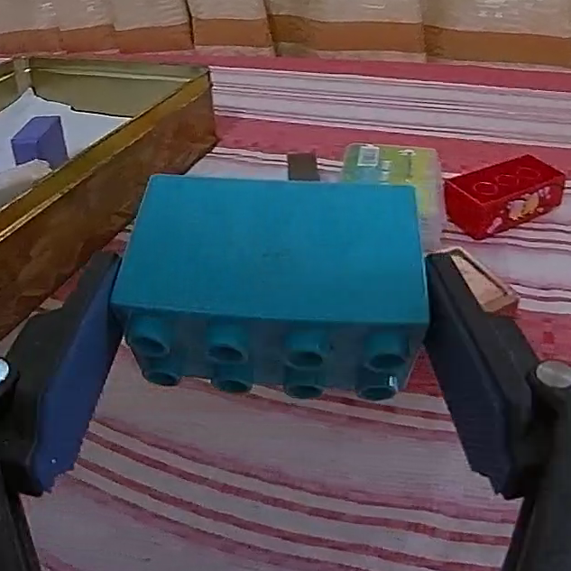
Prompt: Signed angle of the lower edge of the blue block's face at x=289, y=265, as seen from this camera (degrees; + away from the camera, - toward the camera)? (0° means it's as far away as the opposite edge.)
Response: -36

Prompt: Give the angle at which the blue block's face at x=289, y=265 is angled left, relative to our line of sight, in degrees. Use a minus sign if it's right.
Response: 1

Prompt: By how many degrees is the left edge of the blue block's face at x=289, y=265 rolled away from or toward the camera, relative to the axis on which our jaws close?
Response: Away by 2°.

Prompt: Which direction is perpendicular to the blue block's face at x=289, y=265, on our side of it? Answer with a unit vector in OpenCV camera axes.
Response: x=-0.01, y=-0.56, z=-0.83

